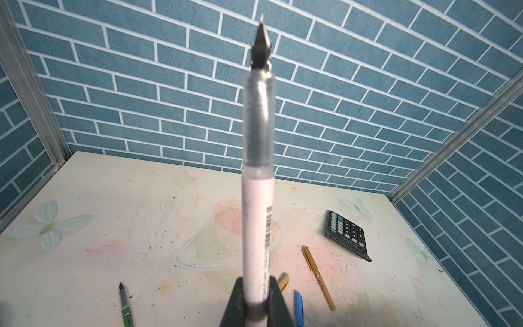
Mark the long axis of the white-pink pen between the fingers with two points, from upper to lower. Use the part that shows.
column 260, row 15 and column 253, row 326
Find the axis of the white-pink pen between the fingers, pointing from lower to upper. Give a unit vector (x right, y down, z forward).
x=0.03, y=-0.98, z=-0.20
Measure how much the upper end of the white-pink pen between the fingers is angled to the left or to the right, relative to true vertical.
22 degrees left
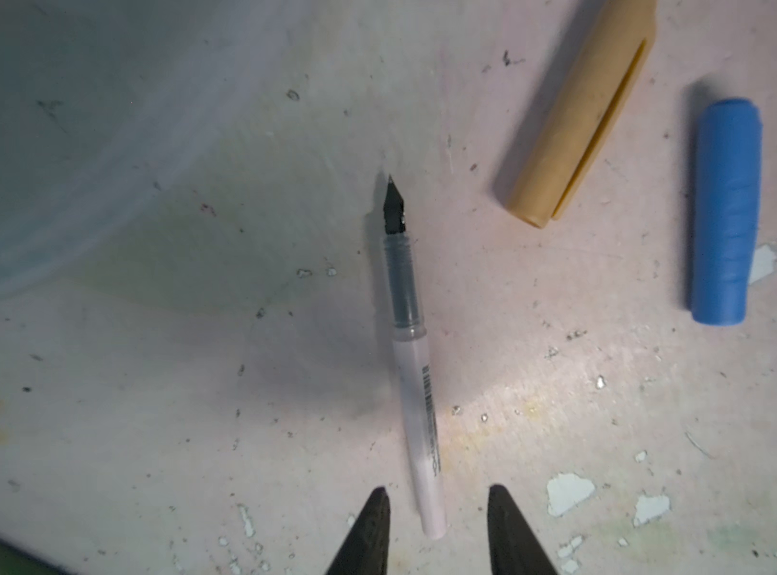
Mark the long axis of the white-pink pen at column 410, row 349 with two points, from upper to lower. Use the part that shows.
column 389, row 176 and column 434, row 539
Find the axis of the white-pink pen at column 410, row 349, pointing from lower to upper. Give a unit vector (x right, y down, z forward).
x=-0.14, y=-0.97, z=-0.18
